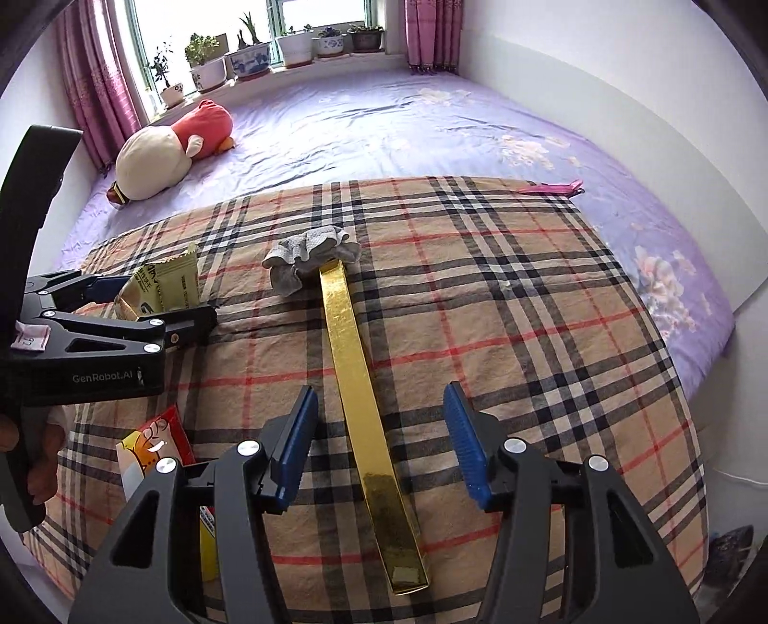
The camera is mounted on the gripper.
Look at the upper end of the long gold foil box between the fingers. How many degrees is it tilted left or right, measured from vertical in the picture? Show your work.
Ends: upper (329, 261); lower (412, 592)
Result: 14° left.

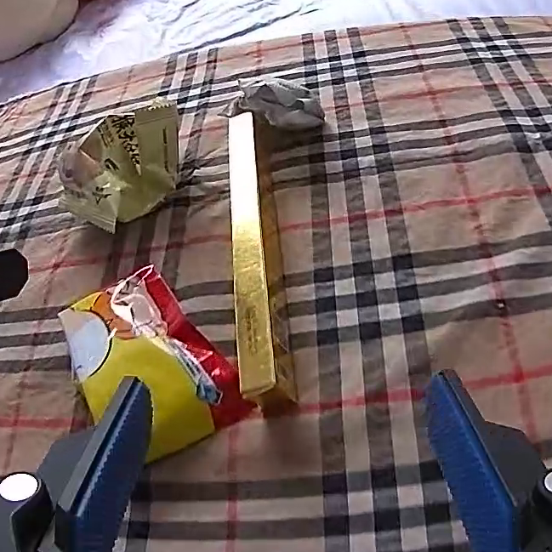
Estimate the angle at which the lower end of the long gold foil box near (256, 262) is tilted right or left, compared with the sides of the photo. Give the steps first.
Ends: lower (269, 411); upper (246, 112)
Result: 4° right.

